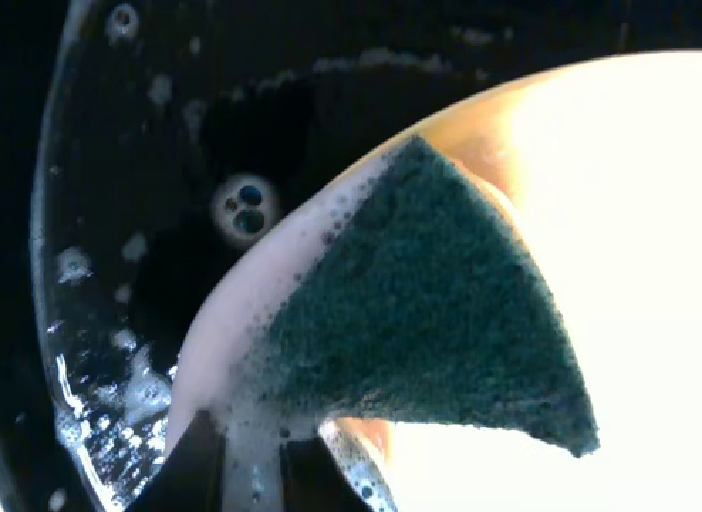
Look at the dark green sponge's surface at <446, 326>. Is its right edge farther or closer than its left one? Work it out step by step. Normal (right, down, forward): [0.27, 0.12, -0.95]
Result: Farther.
